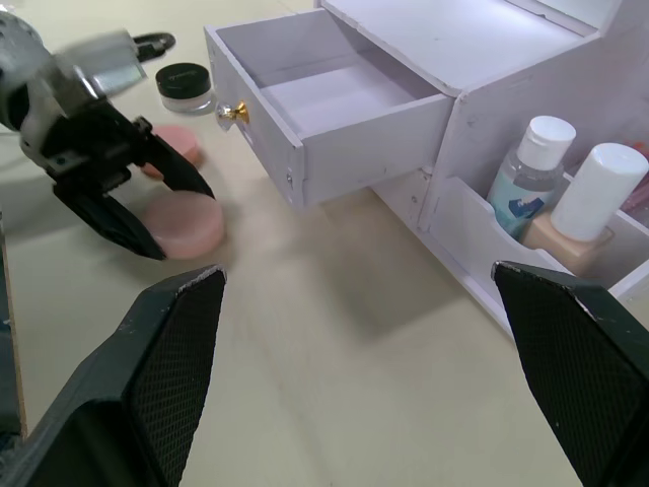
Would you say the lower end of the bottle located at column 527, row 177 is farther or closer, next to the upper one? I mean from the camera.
Farther

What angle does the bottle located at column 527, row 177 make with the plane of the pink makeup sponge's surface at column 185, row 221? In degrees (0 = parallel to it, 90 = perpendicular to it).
79°

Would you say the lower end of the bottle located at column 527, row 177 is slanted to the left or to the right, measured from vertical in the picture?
To the left

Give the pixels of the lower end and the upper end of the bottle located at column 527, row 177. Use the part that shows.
column 498, row 230 and column 559, row 118

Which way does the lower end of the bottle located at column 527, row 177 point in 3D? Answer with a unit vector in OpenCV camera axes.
(-0.11, 0.72, 0.68)

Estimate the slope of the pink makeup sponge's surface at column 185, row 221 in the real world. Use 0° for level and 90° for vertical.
8°

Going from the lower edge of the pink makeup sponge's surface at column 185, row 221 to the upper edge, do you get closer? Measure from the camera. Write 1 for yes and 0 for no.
0

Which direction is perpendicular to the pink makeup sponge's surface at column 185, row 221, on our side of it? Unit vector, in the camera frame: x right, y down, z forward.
(0.15, -0.58, -0.80)

